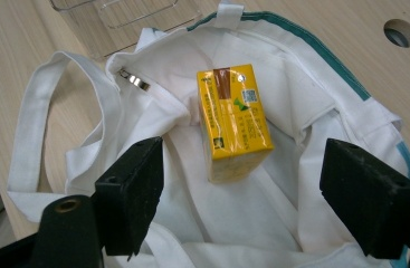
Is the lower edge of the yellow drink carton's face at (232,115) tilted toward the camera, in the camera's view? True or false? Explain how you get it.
Normal (right, down, forward): x=-0.02, y=-0.31, z=-0.95
Result: True.
